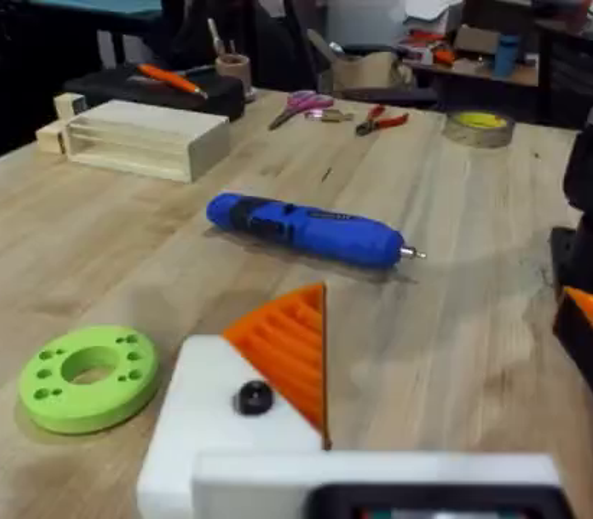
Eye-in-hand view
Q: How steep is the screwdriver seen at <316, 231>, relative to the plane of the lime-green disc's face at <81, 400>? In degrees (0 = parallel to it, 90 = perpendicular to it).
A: 1°
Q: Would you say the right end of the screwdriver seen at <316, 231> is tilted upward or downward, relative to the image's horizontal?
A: down
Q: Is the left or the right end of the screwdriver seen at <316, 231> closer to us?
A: right
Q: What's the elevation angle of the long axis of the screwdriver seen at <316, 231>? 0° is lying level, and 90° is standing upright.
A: 1°
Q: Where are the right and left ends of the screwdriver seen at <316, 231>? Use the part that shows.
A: <424, 257> and <208, 204>
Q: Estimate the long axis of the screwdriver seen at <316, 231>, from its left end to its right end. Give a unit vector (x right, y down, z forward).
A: x=0.89, y=0.24, z=-0.38
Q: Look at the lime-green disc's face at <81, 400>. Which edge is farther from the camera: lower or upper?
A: upper
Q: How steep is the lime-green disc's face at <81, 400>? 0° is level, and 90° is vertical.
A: 1°
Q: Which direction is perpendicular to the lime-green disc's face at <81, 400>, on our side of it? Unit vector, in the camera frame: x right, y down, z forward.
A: x=0.02, y=-0.84, z=-0.55
